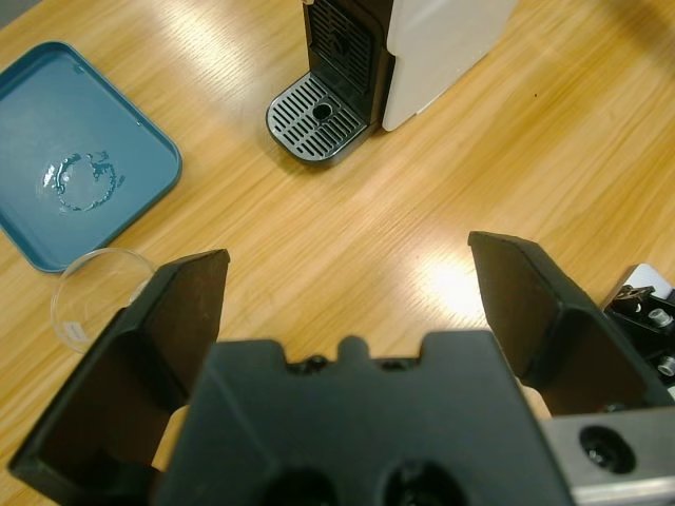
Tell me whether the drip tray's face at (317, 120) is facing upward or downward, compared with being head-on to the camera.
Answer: Up
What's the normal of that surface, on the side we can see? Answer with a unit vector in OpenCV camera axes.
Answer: x=0.02, y=-0.24, z=-0.97
